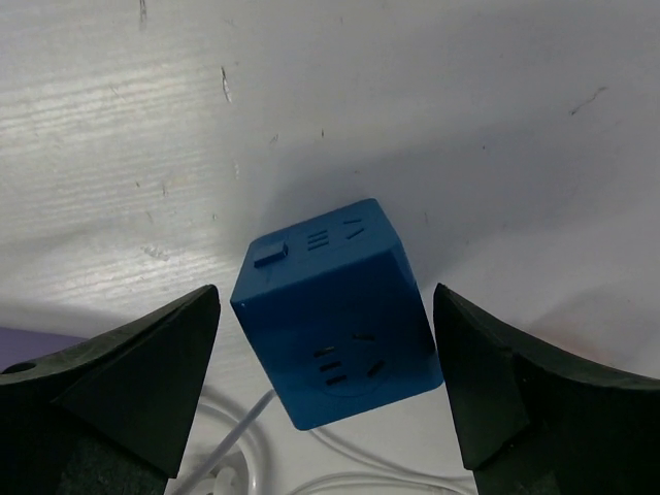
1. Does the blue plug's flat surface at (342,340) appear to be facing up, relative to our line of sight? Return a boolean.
False
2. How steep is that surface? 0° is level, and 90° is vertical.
1 degree
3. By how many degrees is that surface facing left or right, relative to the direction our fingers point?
5 degrees right
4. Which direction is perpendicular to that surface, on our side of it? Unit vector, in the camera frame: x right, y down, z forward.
x=0.04, y=0.35, z=-0.93
